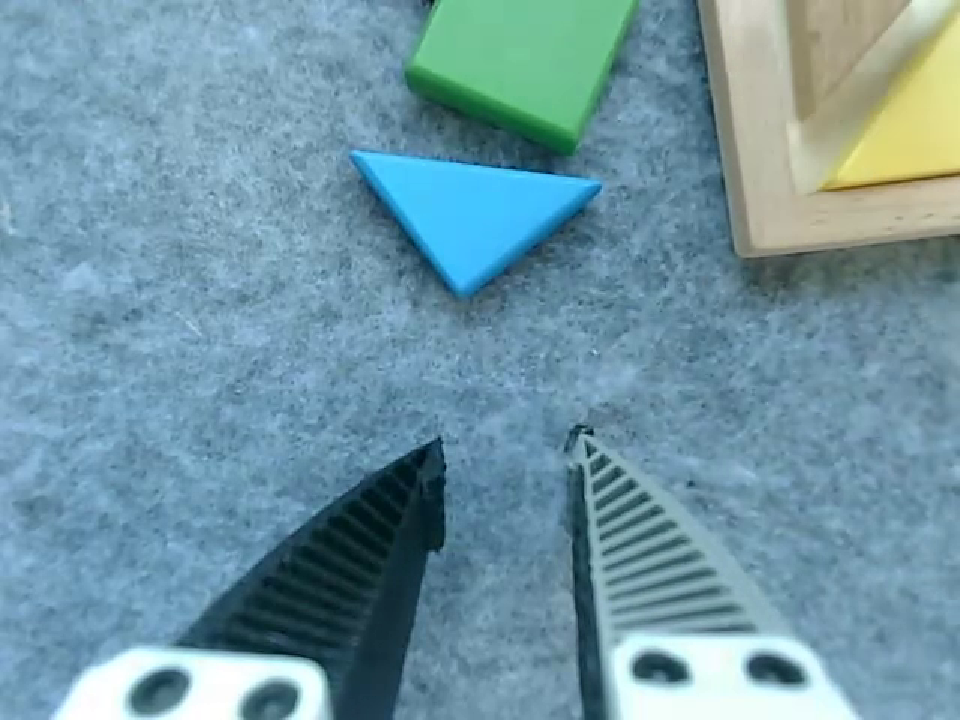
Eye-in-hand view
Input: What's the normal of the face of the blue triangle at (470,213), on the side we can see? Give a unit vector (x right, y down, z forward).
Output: [0.02, -0.06, -1.00]
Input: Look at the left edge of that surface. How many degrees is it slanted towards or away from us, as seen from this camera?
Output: 0 deg.
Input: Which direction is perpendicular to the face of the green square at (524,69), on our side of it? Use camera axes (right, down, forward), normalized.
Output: [0.00, -0.04, -1.00]
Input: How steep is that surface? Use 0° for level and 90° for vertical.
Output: 2 deg.
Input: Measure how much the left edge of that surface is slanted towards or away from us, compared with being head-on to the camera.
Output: 4 deg towards us.
